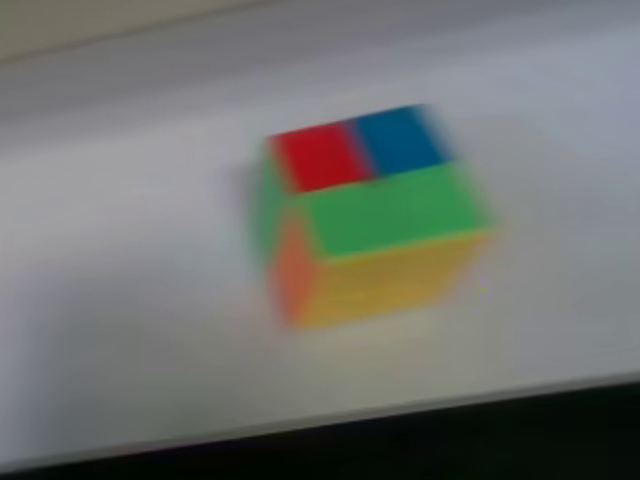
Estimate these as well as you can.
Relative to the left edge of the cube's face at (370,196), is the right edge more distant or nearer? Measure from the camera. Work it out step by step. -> Normal (right, down, forward): x=0.19, y=-0.52, z=-0.83
Result: more distant
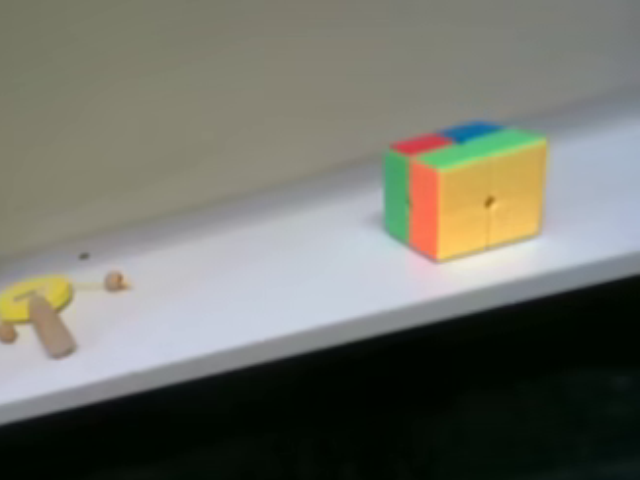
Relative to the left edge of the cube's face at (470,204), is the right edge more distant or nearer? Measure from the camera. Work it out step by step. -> Normal (right, down, forward): x=0.39, y=0.36, z=-0.84
Result: more distant
